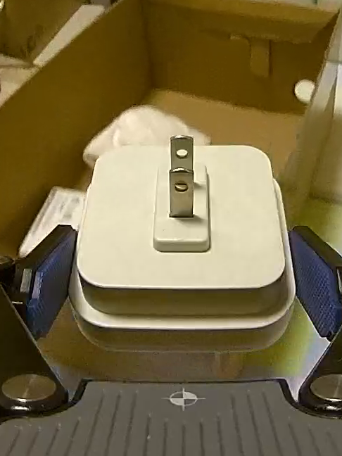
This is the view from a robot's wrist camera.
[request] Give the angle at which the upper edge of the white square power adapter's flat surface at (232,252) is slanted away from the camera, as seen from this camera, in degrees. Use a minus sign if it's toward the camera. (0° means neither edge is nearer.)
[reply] 36
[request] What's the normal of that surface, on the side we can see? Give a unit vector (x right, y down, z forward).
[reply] (-0.04, -0.63, -0.77)
